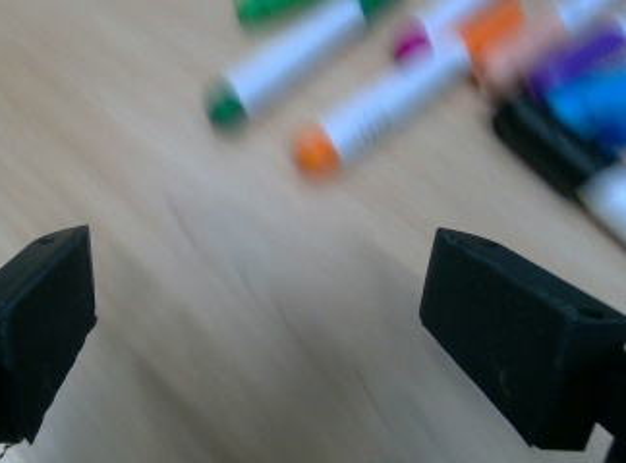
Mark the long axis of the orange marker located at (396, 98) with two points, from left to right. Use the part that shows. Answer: (301, 170) and (519, 5)
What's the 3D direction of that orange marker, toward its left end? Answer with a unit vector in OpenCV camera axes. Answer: x=-0.70, y=0.59, z=-0.41
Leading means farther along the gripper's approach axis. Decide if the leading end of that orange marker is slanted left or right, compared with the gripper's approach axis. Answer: Right
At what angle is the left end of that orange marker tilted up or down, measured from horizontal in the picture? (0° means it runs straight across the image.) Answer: 37 degrees down
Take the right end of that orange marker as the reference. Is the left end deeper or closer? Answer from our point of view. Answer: Closer
